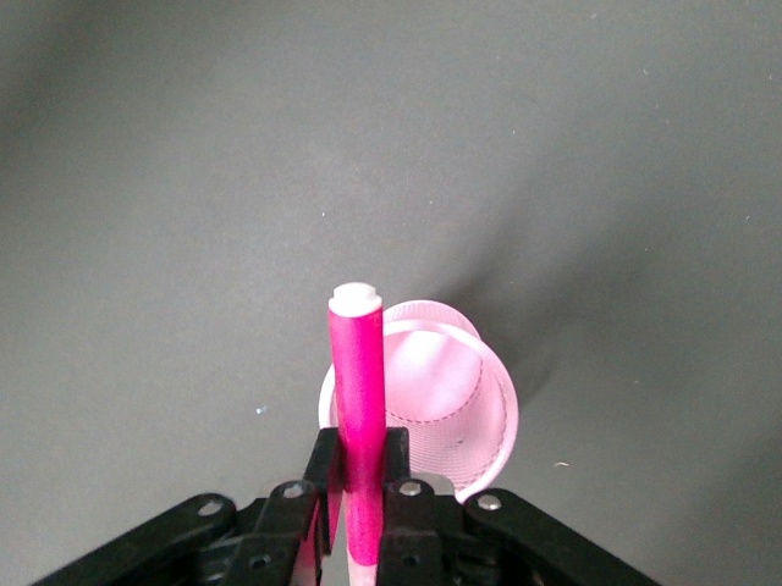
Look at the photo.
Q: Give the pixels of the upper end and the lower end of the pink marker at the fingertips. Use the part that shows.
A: x=353, y=283 and x=368, y=585
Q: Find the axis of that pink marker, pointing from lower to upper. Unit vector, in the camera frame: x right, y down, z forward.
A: (-0.02, -0.94, -0.34)
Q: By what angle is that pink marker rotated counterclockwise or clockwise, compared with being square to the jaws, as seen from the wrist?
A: 0°.
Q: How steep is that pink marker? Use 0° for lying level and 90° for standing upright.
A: 14°.
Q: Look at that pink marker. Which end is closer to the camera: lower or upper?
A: The upper end.
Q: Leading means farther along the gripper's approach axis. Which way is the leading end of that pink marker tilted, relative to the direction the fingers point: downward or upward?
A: Downward.
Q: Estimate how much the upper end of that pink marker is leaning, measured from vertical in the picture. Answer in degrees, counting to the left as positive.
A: 3
